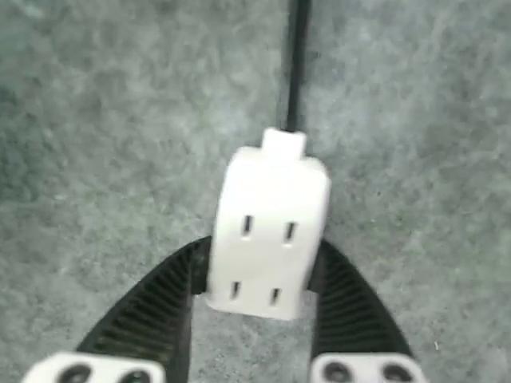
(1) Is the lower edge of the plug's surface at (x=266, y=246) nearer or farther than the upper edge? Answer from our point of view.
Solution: Farther.
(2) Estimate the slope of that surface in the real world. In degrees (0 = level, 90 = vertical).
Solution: 7°.
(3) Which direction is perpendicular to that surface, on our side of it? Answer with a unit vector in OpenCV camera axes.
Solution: (-0.07, 0.29, -0.96)
